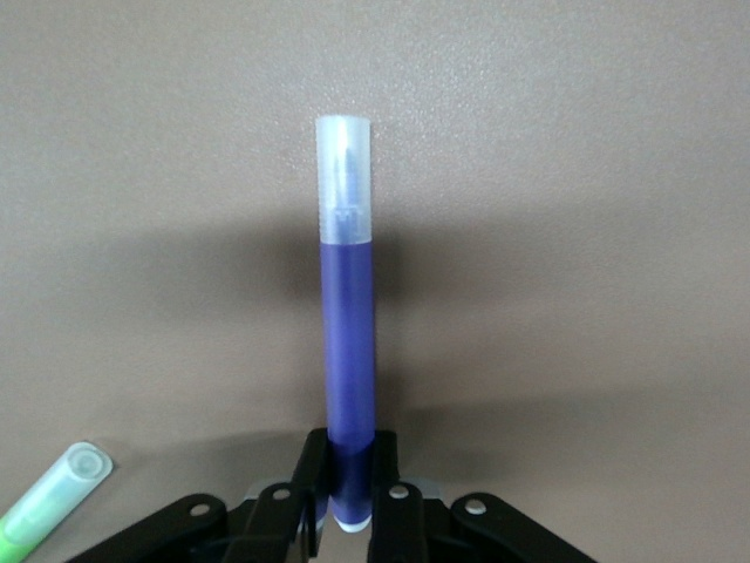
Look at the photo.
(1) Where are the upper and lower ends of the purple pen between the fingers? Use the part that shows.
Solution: column 342, row 115 and column 355, row 531
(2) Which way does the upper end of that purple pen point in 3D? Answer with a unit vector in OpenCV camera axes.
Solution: x=-0.02, y=-0.99, z=-0.17
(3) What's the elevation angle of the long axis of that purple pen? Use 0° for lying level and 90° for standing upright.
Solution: 3 degrees.
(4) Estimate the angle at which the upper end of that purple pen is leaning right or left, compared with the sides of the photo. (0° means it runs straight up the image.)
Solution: Left by 2 degrees.
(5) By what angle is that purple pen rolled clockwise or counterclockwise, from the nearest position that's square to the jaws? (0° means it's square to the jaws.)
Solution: 0 degrees.
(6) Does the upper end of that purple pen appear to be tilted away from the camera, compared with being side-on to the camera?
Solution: No.
